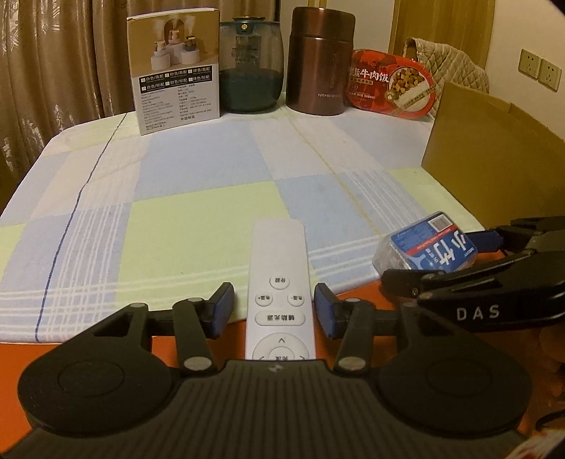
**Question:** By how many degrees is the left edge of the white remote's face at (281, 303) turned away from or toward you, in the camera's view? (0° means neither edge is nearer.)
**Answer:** toward by 3°

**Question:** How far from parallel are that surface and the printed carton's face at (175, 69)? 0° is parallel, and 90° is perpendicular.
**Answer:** 90°

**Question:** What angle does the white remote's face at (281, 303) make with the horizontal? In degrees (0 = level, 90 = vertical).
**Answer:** 2°

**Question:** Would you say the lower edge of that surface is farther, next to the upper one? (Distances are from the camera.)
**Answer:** no

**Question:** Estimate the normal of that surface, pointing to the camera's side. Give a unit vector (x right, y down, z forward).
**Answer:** [0.04, -0.71, -0.70]

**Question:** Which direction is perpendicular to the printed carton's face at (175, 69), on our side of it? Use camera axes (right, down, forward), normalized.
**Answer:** [0.50, 0.63, -0.60]

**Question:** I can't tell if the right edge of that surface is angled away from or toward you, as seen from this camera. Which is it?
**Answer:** away

